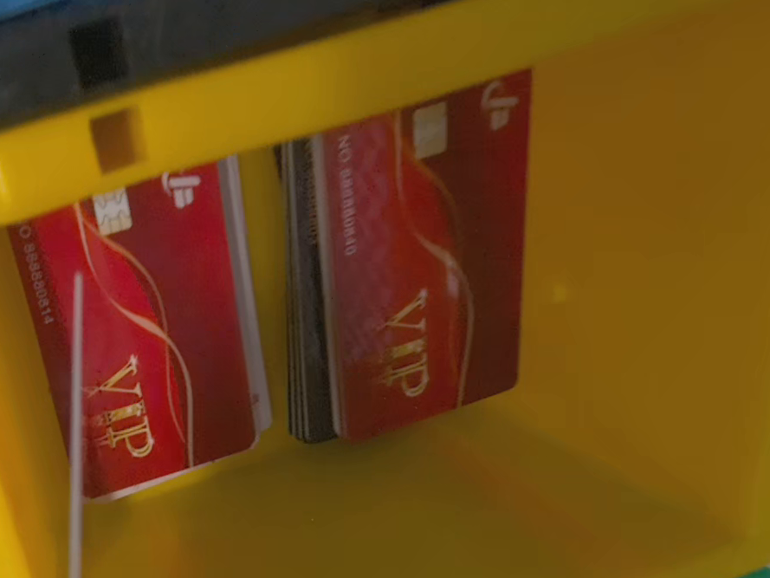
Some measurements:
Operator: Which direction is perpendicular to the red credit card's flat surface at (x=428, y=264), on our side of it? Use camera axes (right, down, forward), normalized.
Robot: [0.58, 0.22, -0.78]
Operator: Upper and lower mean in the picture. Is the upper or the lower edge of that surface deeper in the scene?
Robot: the lower edge
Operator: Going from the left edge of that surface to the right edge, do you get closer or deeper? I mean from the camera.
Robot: deeper
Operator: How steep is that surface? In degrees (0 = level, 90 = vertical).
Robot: 2°
